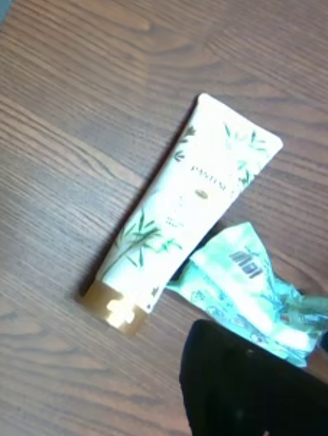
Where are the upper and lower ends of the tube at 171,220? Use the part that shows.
248,112 and 101,319
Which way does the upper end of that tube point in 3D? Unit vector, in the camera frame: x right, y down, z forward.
(0.52, -0.80, 0.31)
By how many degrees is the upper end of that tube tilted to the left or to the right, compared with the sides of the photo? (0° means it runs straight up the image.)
35° to the right
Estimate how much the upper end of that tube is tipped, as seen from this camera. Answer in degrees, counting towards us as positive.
-19
